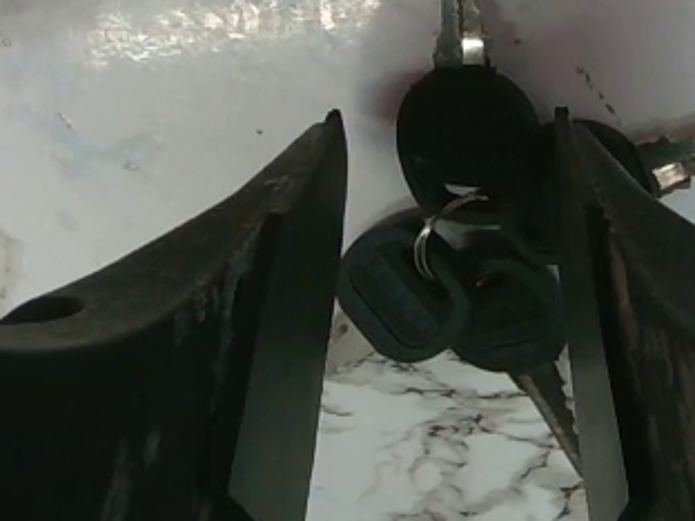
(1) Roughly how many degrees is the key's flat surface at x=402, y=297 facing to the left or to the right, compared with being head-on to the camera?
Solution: 22° left
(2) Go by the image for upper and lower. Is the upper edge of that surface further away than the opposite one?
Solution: No
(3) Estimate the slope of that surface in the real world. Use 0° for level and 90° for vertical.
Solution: 11°
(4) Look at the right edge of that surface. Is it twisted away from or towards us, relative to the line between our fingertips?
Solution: Towards
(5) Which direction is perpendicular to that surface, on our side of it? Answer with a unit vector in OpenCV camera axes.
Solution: [-0.37, 0.46, -0.81]
